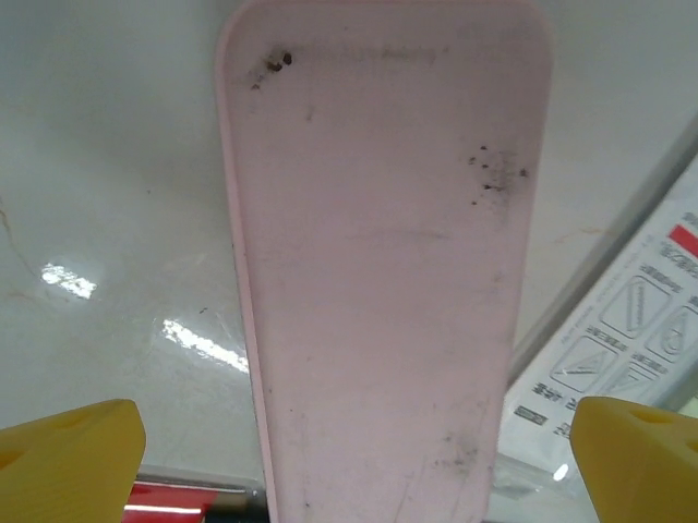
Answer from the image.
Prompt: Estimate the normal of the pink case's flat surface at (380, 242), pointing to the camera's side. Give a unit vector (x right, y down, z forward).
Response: x=0.16, y=0.37, z=-0.91

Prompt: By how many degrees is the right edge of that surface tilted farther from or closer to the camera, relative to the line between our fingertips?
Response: farther by 10 degrees

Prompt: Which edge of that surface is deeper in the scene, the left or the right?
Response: right

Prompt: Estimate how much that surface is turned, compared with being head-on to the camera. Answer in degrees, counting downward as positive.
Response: 20

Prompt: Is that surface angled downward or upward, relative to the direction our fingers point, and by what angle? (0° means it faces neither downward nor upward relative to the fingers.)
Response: up by 3 degrees

